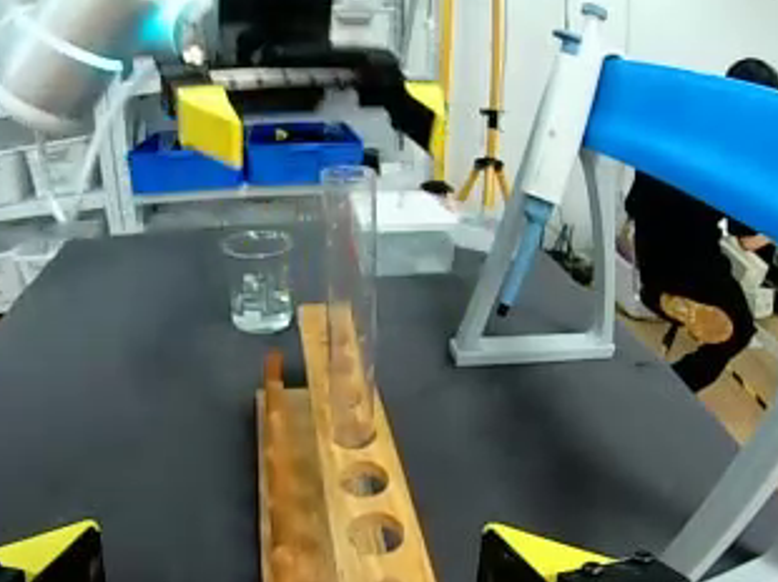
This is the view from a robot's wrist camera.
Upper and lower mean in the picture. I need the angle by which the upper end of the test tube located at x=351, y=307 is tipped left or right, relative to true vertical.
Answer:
2° left.
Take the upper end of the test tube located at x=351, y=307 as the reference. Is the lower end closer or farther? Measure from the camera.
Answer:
Farther.
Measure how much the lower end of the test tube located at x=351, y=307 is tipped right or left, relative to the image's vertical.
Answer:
1° right.
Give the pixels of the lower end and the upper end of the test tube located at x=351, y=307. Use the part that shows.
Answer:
x=353, y=447 and x=346, y=166
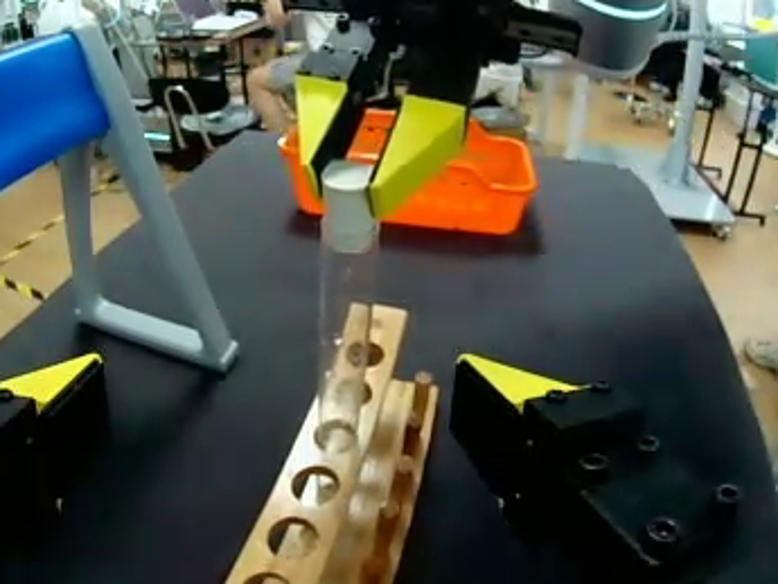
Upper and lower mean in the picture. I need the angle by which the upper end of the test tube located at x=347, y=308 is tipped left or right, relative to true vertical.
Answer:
2° right.
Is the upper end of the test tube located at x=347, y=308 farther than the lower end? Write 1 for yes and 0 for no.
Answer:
0
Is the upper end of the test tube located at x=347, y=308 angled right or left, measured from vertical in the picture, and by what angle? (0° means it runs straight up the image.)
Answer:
3° right.
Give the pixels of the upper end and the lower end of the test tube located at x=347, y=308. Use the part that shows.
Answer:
x=353, y=161 and x=337, y=454
